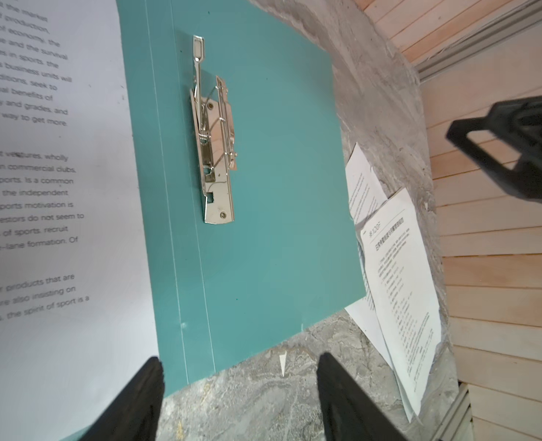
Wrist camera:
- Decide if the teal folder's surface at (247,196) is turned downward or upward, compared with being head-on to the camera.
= Up.
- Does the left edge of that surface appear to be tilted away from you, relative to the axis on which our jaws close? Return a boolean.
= False
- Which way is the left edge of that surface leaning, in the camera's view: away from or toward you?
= Toward.
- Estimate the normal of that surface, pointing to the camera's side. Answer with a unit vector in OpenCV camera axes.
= [0.70, -0.13, -0.70]
